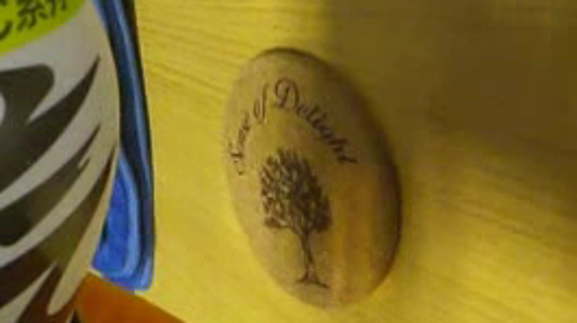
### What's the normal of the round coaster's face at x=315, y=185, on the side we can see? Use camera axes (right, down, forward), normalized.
[-0.81, 0.32, -0.49]

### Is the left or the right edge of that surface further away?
Left.

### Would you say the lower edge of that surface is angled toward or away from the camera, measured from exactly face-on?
Away.

